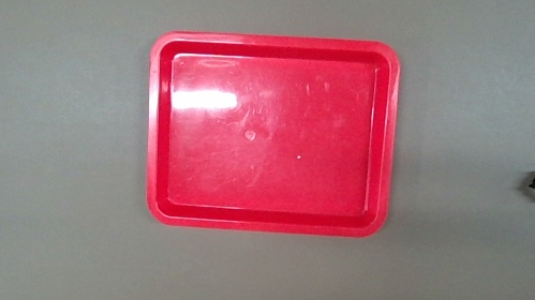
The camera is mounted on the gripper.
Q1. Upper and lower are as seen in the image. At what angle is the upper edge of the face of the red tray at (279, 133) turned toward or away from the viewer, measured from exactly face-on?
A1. Toward the viewer by 1°.

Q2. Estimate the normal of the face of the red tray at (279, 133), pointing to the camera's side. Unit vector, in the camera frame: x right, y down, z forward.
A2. (-0.02, 0.06, -1.00)

